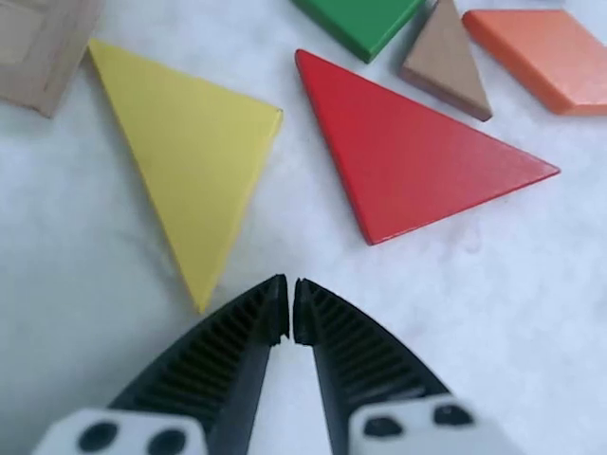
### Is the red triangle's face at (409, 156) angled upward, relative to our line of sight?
yes

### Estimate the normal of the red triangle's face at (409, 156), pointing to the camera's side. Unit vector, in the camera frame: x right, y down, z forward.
(0.03, -0.11, -0.99)

